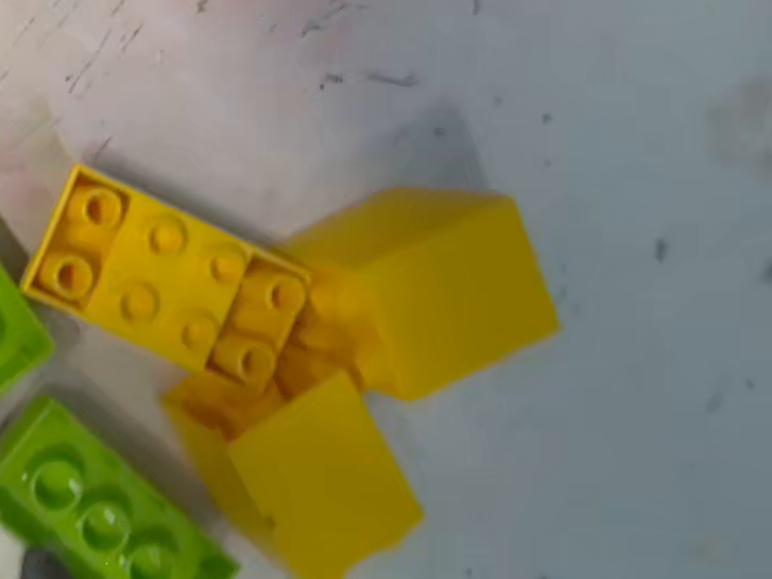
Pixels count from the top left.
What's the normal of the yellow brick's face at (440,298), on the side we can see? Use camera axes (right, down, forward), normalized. (0.63, 0.17, -0.76)
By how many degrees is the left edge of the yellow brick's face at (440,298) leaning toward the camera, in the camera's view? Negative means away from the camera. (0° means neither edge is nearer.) 42
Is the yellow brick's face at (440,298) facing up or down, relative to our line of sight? Down
